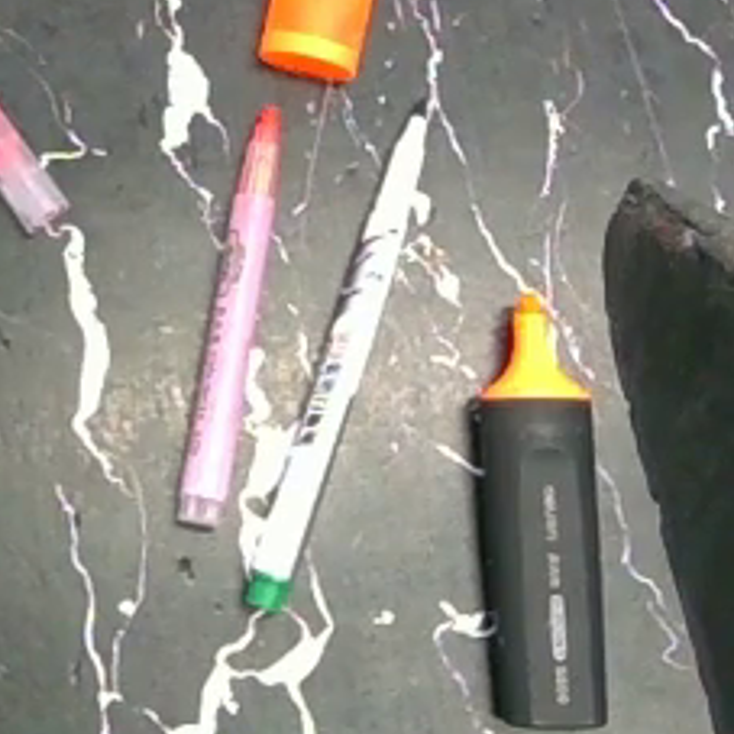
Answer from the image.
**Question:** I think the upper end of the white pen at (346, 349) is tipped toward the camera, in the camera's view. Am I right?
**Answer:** no

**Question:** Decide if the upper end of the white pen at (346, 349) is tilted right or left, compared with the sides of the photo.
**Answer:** right

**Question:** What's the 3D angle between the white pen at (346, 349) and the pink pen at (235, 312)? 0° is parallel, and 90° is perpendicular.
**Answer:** 11 deg

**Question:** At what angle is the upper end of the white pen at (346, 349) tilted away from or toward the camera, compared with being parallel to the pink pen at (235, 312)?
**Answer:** 4 deg away from the camera

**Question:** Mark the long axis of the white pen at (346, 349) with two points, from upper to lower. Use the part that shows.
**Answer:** (426, 102) and (260, 611)

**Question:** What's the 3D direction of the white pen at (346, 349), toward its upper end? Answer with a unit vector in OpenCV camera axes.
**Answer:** x=0.31, y=-0.92, z=0.25

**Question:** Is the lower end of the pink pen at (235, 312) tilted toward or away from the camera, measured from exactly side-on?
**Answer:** toward the camera

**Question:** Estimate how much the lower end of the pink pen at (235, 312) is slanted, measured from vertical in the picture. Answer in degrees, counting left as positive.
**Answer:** 9

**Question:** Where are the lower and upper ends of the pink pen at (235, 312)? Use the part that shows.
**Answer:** (200, 528) and (269, 107)

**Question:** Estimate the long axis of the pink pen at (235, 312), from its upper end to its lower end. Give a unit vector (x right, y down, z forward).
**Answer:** x=-0.14, y=0.97, z=-0.18

